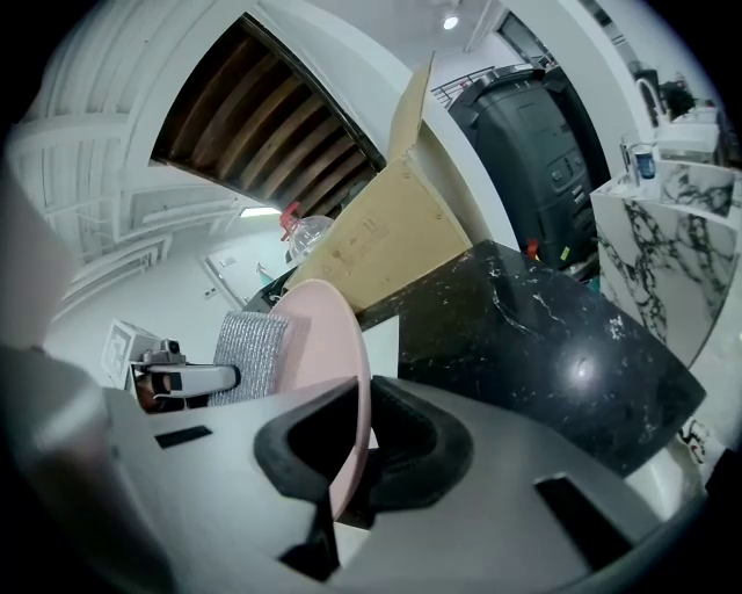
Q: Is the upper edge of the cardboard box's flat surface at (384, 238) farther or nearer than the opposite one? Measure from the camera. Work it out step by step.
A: Normal (right, down, forward): x=-0.08, y=0.59, z=-0.80
Result: Nearer
